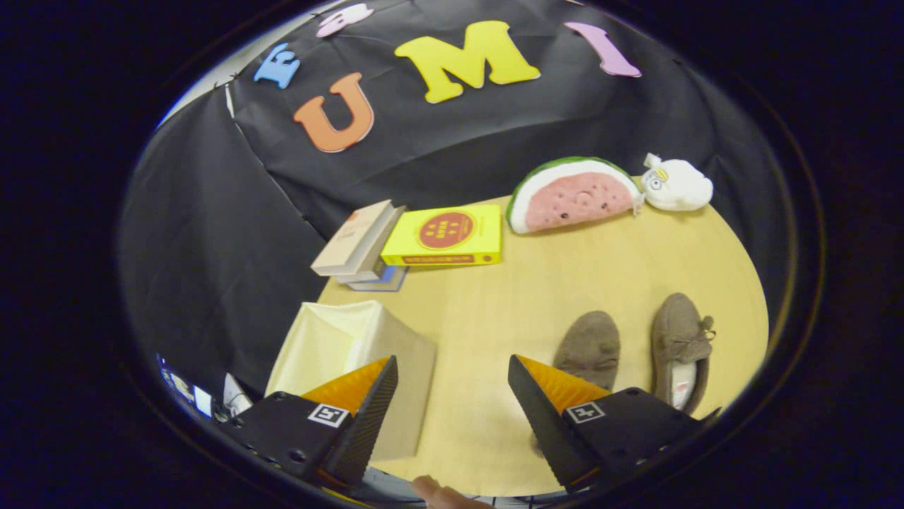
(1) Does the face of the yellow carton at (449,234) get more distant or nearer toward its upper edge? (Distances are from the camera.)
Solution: more distant
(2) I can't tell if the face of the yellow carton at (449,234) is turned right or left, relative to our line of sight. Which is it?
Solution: left
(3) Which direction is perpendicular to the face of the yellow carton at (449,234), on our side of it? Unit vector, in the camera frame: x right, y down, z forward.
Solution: [-0.23, -0.65, -0.72]
